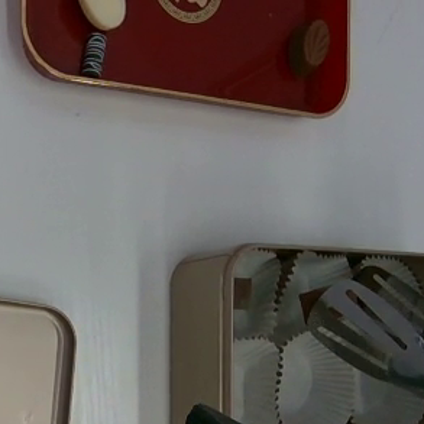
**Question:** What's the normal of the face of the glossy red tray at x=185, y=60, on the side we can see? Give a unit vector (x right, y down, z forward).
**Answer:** [0.59, -0.18, -0.79]

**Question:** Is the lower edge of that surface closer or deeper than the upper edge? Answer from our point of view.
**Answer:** Closer

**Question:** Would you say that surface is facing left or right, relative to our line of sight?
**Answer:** Right

